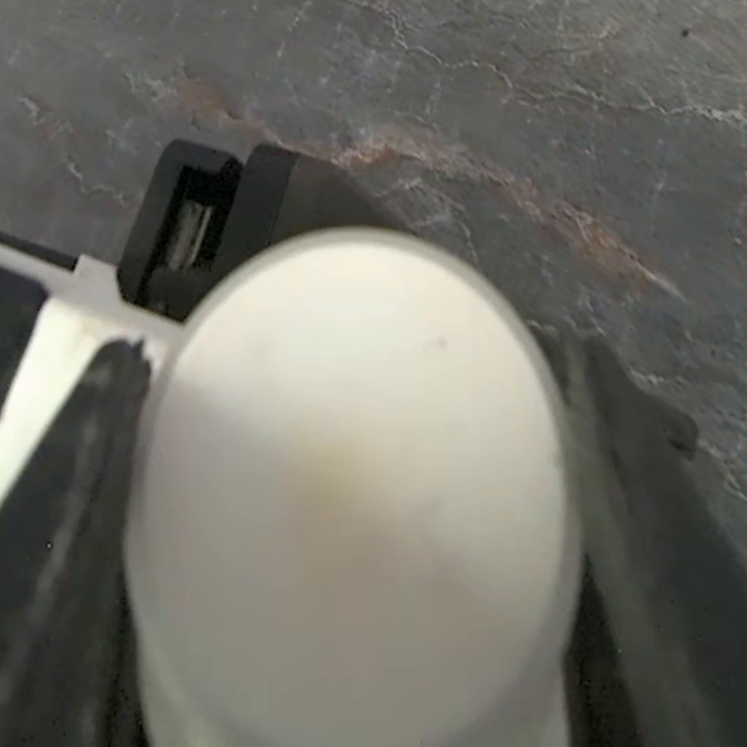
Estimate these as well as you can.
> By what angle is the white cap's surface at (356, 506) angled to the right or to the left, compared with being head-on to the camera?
right by 1 degree
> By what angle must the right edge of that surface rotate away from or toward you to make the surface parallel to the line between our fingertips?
0 degrees
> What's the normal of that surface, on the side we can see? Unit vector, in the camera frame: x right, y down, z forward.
x=0.03, y=-0.10, z=-0.99
